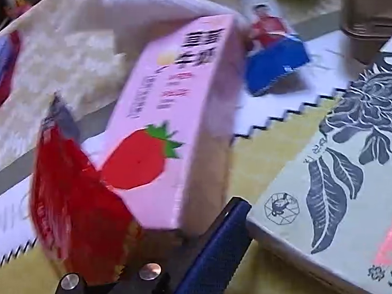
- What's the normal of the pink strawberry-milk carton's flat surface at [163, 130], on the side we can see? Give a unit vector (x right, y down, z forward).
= x=-0.33, y=-0.60, z=-0.73
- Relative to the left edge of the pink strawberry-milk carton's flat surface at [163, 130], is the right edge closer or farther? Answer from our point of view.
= closer
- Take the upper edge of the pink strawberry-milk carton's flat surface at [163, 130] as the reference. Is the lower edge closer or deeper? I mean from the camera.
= closer
